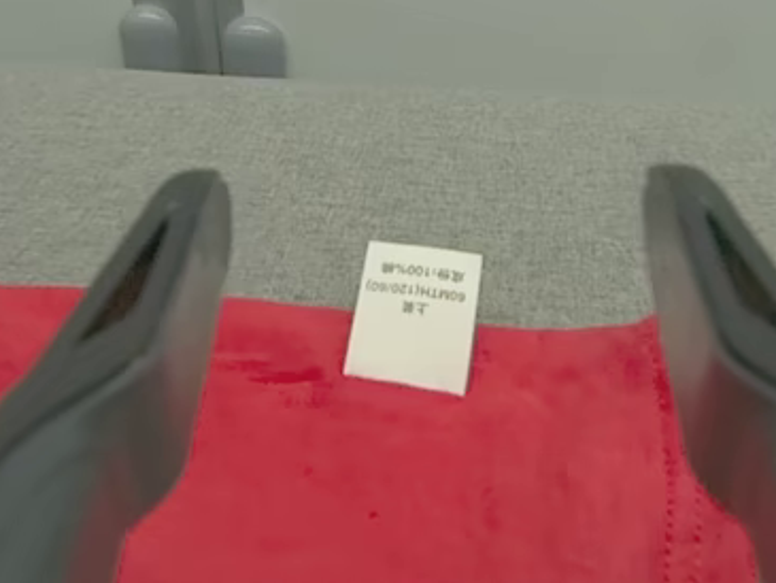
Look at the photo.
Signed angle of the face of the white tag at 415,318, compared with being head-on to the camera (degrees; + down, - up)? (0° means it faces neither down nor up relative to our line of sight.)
-33

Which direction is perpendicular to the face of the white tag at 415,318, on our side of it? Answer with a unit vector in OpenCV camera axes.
(-0.02, -0.56, -0.83)

